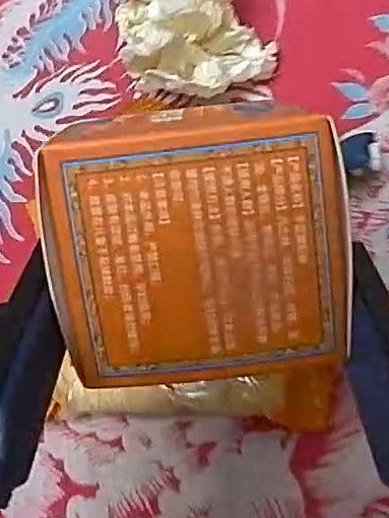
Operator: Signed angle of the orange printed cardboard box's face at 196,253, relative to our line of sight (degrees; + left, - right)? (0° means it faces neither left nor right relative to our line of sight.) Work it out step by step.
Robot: Normal (right, down, forward): [-0.02, 0.26, -0.96]
Result: 1
